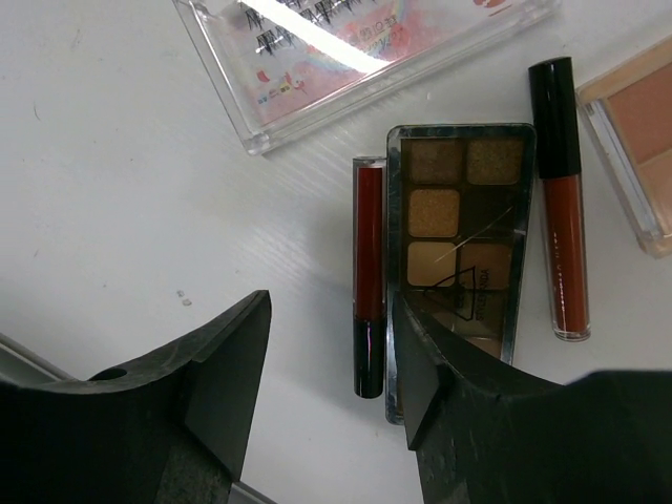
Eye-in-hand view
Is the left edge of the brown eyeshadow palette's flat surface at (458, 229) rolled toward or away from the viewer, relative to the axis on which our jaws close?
Away.

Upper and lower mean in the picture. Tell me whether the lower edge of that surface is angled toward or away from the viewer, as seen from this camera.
Away.

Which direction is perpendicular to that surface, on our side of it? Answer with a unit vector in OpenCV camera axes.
x=-0.20, y=0.31, z=-0.93

